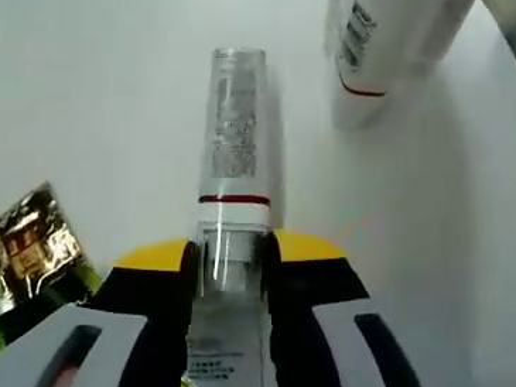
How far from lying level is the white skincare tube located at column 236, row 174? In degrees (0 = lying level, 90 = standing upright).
1°
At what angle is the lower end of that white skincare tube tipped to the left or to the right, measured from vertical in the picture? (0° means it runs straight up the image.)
2° left
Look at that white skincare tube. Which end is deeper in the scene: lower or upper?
upper
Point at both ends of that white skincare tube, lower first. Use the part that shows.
column 231, row 298 and column 237, row 49
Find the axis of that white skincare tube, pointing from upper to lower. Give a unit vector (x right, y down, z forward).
[0.01, 0.95, -0.32]
